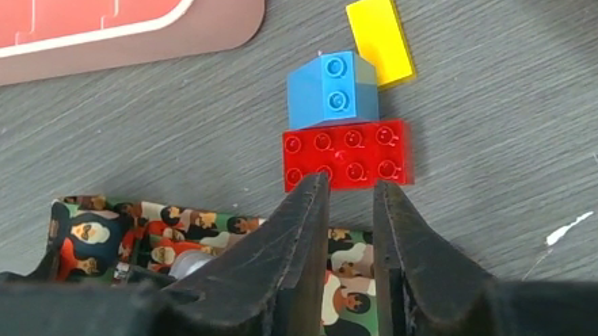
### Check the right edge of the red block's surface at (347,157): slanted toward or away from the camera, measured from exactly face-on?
toward the camera

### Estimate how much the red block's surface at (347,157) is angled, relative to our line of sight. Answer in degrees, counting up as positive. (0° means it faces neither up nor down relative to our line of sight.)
3

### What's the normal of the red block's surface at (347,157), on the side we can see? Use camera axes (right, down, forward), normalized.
[-0.44, -0.04, -0.90]

